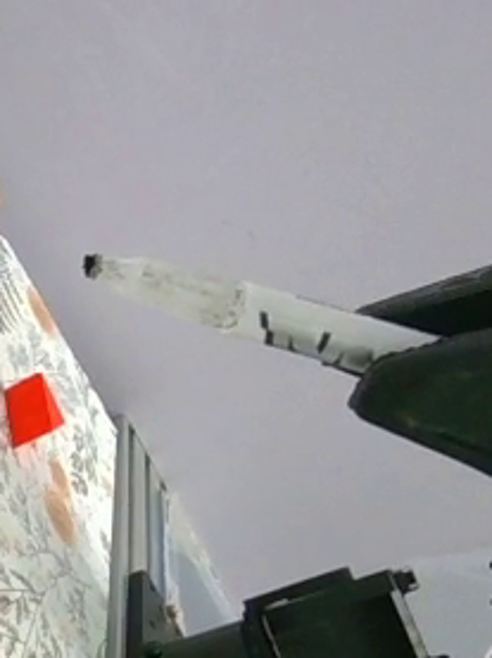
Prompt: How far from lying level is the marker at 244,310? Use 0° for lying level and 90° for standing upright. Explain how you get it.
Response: Ends: right 422,362; left 83,263
Axis, left to right (right, down, forward): (0.88, 0.31, 0.37)
Up: (0.90, -0.43, -0.08)
Result: 39 degrees

